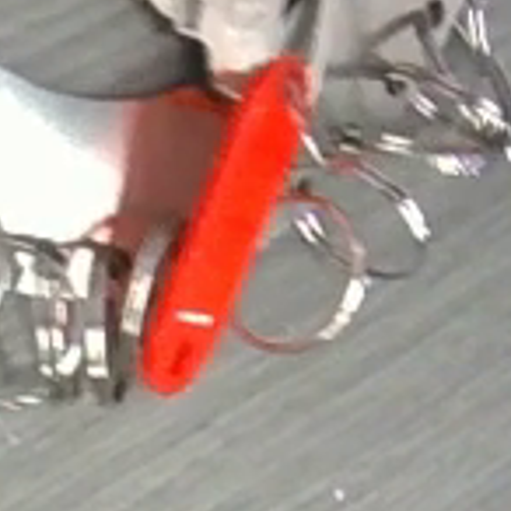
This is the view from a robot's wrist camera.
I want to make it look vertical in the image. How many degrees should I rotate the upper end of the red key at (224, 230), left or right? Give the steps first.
Ends: upper (298, 57); lower (155, 392)
Result: Turn it left by 23 degrees.

